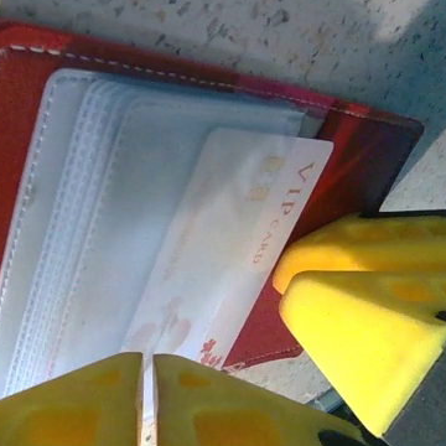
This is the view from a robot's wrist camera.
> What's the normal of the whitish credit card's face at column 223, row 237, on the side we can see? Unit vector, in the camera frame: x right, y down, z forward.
[0.72, 0.52, -0.47]
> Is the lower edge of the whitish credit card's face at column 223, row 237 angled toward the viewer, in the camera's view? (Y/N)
N
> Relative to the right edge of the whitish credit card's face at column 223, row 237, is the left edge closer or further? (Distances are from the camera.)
Closer.
